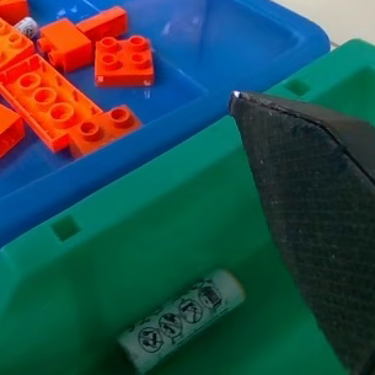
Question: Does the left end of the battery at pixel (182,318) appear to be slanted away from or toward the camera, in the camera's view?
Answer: toward

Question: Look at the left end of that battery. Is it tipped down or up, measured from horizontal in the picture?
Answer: down

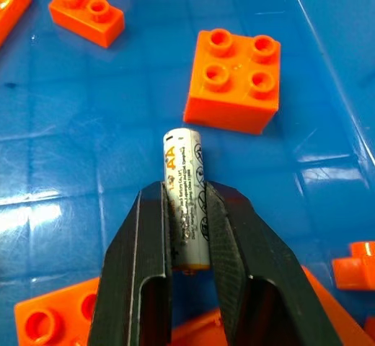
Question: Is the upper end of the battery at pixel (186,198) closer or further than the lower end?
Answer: further

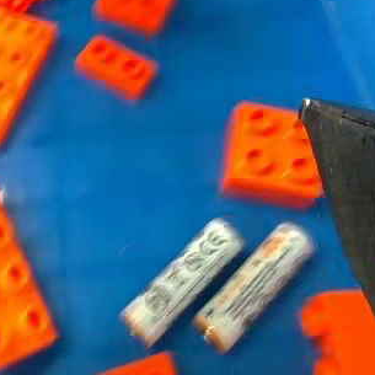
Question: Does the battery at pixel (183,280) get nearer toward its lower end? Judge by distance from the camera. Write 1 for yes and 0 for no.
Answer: 1

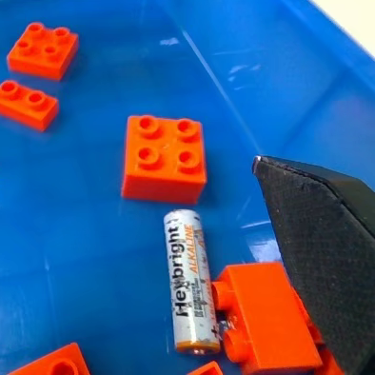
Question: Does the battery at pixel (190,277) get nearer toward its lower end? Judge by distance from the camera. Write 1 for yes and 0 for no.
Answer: 1

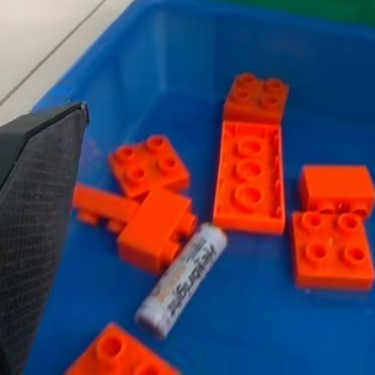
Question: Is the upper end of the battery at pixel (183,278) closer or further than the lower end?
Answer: further

